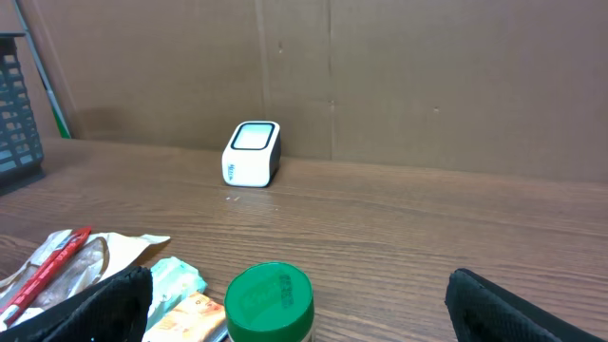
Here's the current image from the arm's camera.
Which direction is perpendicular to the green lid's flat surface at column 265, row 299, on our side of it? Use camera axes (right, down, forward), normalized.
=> x=-0.03, y=-0.88, z=-0.47
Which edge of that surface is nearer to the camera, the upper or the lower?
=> the lower edge
